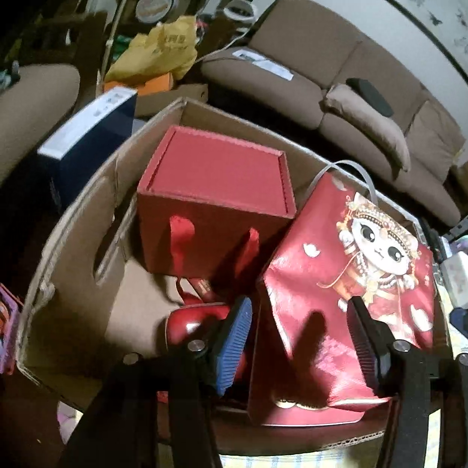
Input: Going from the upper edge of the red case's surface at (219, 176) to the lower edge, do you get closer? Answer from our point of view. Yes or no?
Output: yes
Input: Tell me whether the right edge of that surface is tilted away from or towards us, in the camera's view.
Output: away from us
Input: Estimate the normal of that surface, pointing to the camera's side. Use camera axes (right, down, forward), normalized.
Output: (0.24, -0.56, -0.79)
